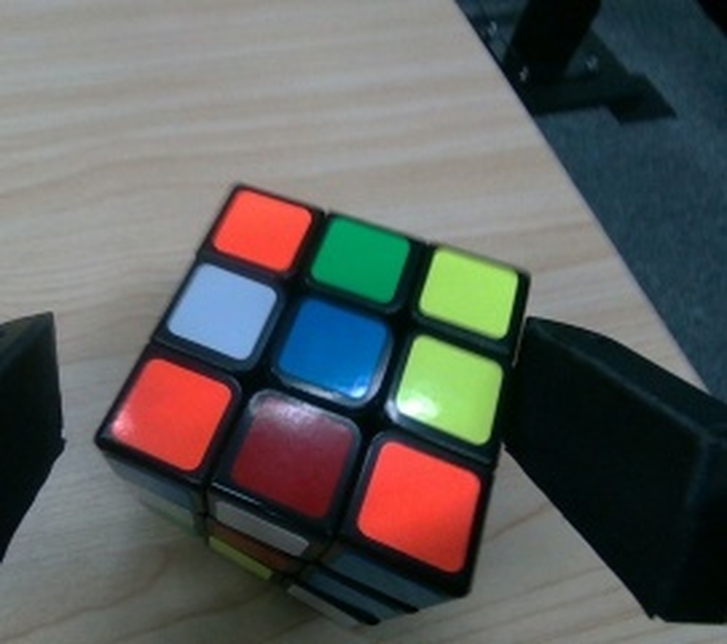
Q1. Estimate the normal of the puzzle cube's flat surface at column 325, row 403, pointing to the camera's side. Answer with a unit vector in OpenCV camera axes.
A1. x=0.16, y=-0.49, z=-0.86

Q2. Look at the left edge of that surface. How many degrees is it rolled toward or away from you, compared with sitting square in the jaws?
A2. Away by 3 deg.

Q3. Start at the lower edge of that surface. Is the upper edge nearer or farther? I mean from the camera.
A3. Farther.

